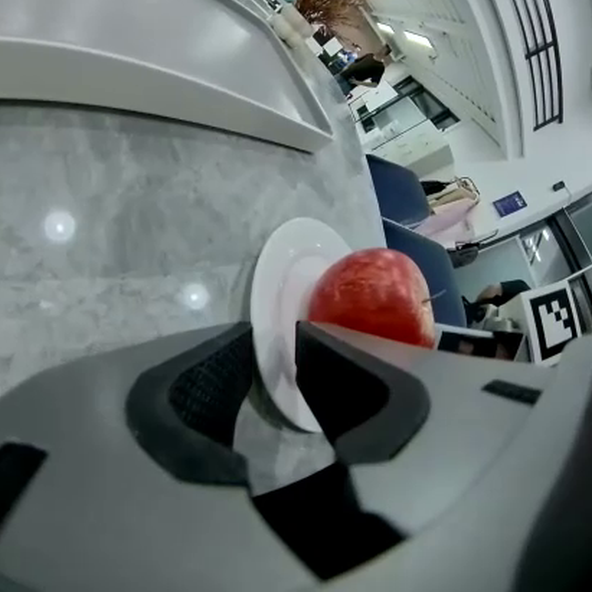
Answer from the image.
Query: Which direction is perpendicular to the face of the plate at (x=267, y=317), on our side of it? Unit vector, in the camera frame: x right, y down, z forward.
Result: x=0.78, y=-0.17, z=-0.60
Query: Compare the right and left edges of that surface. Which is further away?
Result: Right
